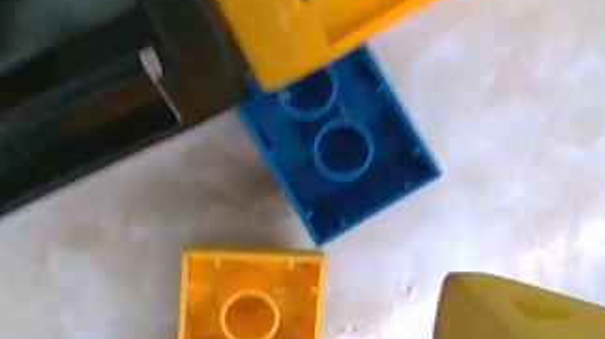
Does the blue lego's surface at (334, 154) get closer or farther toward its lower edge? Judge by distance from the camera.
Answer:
farther
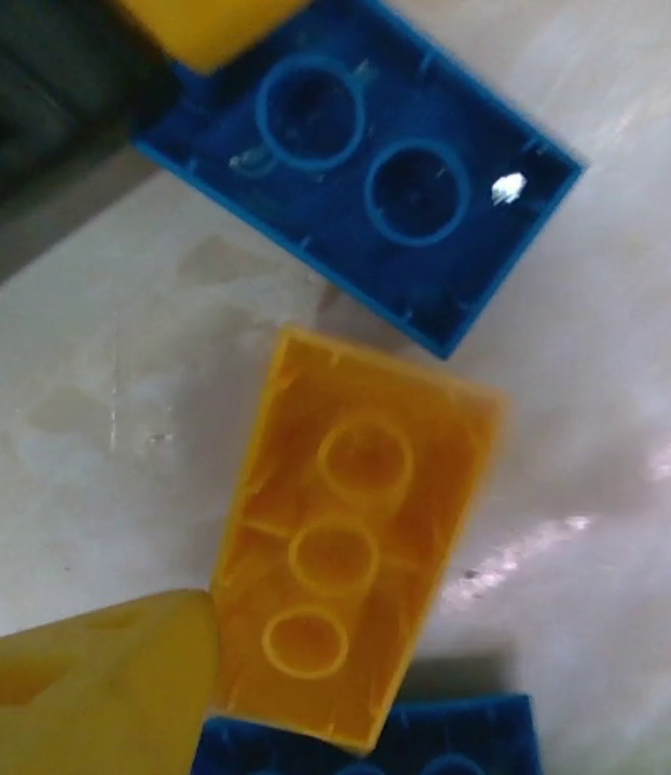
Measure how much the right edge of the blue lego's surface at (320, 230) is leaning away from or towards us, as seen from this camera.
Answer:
6 degrees towards
